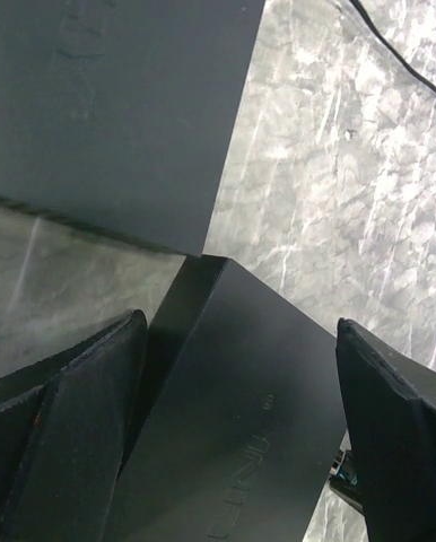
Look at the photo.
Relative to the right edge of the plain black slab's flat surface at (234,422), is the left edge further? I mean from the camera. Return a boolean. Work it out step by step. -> Normal (right, down, forward): [0.61, 0.10, -0.79]
Result: false
